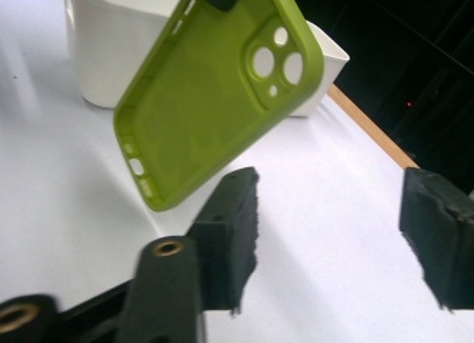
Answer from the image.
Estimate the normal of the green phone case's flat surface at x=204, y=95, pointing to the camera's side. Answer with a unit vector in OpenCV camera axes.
x=-0.71, y=0.15, z=-0.69
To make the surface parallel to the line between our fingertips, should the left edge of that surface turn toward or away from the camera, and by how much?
turn it toward the camera by 34°
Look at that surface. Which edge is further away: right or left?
left
